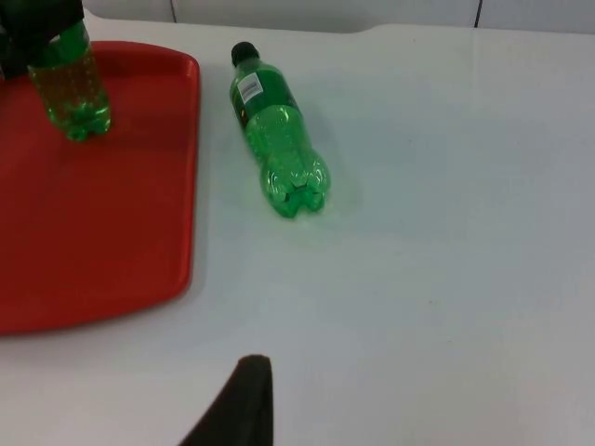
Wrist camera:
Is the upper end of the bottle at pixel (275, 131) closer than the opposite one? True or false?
False.
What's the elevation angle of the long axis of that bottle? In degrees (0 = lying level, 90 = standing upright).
7 degrees.
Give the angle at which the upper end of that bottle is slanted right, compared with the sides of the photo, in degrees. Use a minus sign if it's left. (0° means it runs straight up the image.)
-21
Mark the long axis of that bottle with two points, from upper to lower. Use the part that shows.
(241, 42) and (307, 215)
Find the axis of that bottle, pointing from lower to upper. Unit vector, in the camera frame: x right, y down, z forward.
x=-0.29, y=-0.79, z=0.55
